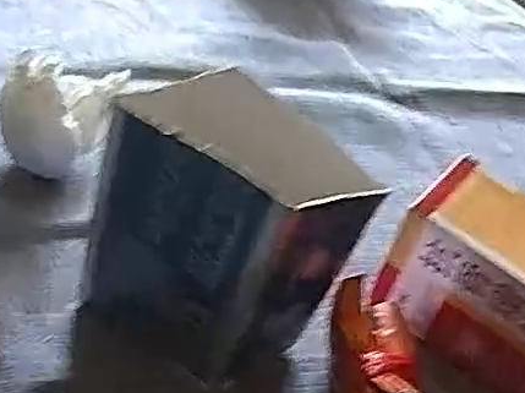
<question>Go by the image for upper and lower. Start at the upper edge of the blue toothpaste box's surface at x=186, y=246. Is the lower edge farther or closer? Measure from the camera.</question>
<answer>farther</answer>
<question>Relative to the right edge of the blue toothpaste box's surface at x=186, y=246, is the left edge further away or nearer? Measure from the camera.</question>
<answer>further away</answer>
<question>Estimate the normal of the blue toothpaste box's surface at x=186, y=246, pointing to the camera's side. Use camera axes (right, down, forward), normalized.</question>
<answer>x=-0.48, y=0.50, z=-0.72</answer>
